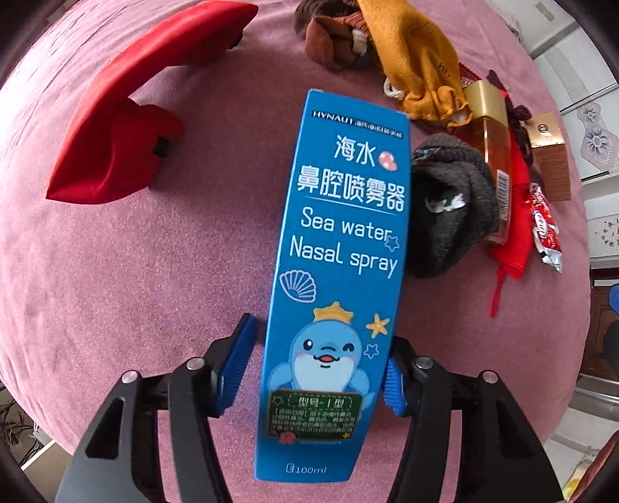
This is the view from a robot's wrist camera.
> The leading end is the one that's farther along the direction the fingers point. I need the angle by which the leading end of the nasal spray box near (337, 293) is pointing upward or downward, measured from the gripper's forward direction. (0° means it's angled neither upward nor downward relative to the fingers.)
upward by 72°
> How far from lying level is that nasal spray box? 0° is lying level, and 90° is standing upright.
2°
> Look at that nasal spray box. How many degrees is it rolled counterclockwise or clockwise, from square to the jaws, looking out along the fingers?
clockwise by 8°
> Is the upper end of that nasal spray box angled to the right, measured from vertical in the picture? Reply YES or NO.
YES
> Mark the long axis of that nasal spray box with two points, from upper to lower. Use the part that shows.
(359, 93) and (300, 488)
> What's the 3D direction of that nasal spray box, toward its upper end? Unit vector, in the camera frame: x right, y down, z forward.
x=0.14, y=-0.99, z=0.07
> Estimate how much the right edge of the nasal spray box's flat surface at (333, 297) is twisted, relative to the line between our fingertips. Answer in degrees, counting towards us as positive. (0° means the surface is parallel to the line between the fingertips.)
-6
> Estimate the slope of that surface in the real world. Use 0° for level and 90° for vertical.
2°
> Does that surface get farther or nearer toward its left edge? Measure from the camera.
nearer
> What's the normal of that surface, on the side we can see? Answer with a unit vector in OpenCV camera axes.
x=0.11, y=-0.06, z=-0.99
